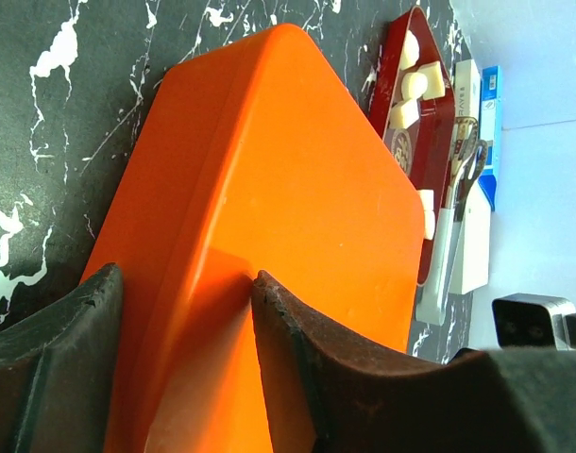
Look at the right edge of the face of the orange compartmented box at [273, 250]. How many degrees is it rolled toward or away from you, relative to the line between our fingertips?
44° away from me
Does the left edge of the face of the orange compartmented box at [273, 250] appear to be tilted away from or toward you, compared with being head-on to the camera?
toward me
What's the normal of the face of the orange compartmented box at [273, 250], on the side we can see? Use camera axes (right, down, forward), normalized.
x=0.84, y=0.06, z=-0.54
